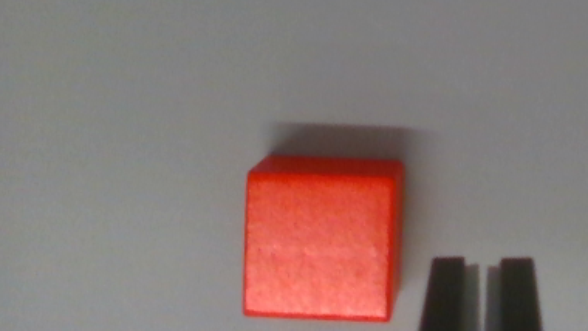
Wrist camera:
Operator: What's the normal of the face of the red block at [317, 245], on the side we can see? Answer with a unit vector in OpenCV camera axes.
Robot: [-0.23, 0.19, -0.95]
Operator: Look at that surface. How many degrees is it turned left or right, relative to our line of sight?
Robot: 12° left.
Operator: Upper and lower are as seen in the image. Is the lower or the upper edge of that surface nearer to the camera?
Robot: Upper.
